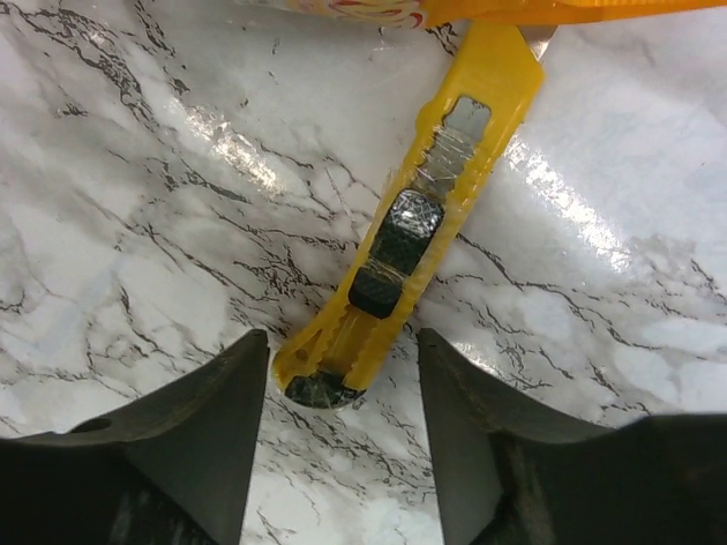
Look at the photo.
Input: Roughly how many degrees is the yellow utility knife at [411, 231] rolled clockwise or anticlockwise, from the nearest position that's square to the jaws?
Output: 28 degrees clockwise
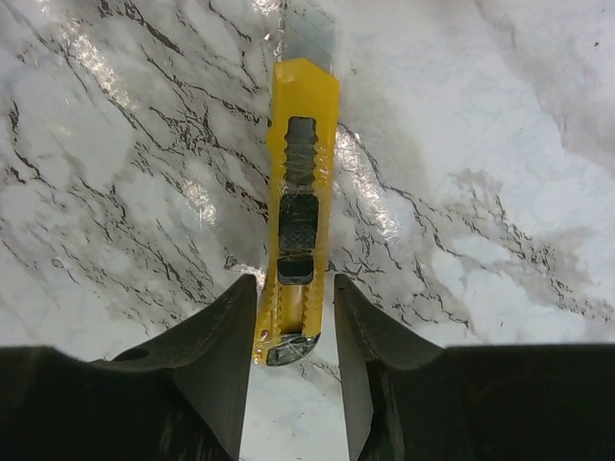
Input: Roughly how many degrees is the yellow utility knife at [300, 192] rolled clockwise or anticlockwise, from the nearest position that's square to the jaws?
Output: 5 degrees clockwise
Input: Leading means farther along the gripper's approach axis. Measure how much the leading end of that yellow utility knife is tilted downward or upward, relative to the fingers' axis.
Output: 58 degrees up
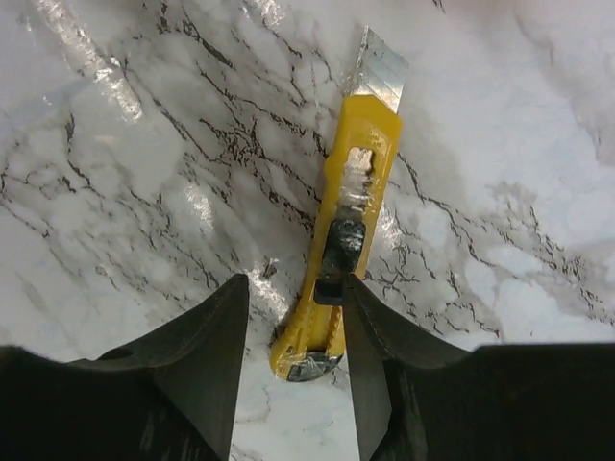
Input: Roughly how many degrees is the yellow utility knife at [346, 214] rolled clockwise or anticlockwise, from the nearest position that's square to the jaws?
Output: 16 degrees clockwise
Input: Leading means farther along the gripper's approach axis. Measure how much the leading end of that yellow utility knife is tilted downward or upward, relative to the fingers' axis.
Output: 60 degrees up
